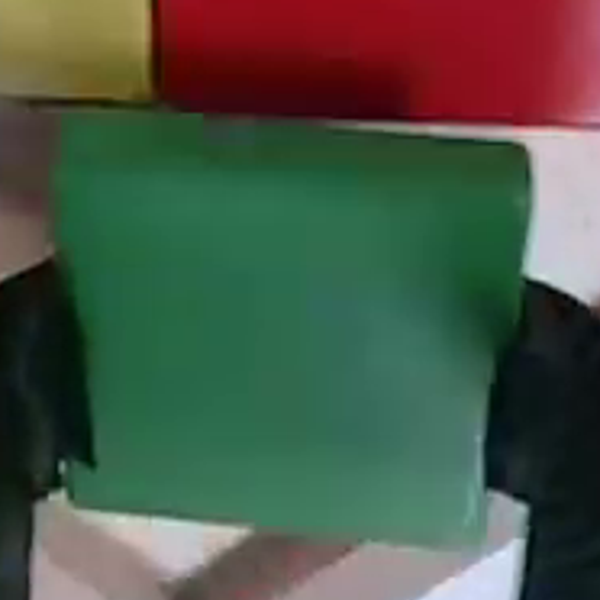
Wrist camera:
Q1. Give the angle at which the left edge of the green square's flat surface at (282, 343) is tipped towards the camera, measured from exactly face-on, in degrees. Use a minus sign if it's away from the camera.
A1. -5

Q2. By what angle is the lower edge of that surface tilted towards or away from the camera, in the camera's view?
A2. away from the camera by 33 degrees

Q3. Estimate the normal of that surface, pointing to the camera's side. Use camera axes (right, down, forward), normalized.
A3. (-0.07, 0.52, -0.85)

